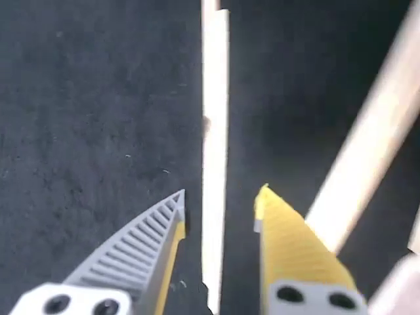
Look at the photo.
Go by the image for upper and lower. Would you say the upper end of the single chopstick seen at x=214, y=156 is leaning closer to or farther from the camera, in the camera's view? closer
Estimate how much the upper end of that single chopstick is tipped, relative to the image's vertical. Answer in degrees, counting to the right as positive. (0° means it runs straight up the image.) 1
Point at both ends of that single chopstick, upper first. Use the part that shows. x=217, y=0 and x=211, y=314
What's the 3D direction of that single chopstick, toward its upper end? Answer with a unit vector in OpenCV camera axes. (0.02, -0.97, -0.23)
